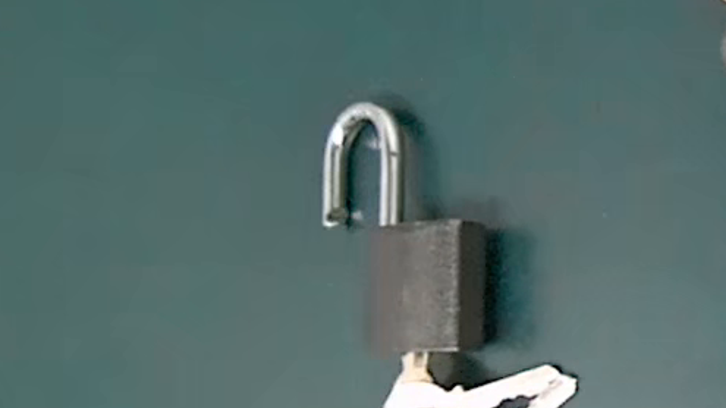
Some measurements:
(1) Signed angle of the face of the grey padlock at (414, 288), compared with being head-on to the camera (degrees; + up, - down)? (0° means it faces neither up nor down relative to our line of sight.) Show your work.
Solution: Normal (right, down, forward): (-0.80, -0.10, -0.59)
Result: 4
